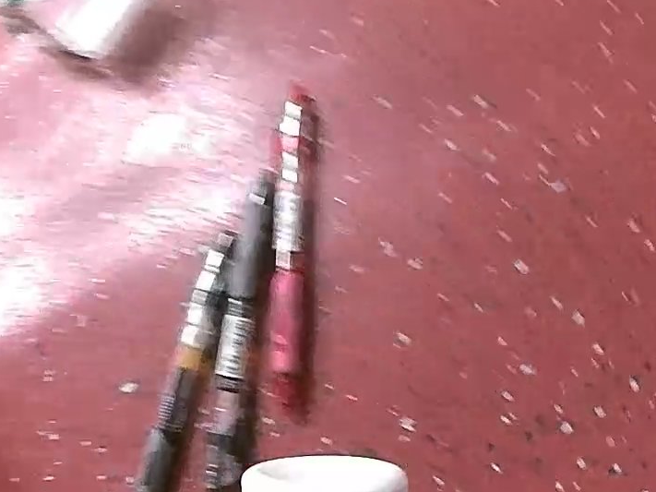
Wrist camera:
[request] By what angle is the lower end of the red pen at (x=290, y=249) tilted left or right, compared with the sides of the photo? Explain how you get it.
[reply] Ends: lower (x=284, y=411); upper (x=298, y=88)
Result: 2° left
